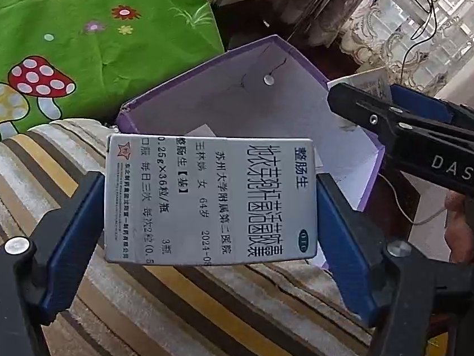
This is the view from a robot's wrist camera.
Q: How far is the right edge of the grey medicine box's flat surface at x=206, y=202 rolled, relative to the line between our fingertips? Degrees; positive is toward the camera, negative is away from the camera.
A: -7
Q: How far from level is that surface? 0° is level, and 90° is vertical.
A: 29 degrees
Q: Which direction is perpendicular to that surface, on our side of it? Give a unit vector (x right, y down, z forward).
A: [0.22, -0.10, -0.97]
